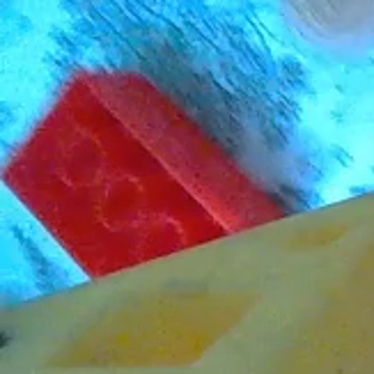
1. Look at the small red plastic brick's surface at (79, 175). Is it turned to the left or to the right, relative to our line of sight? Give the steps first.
Normal (right, down, forward): x=-0.67, y=0.07, z=-0.74
Result: to the left
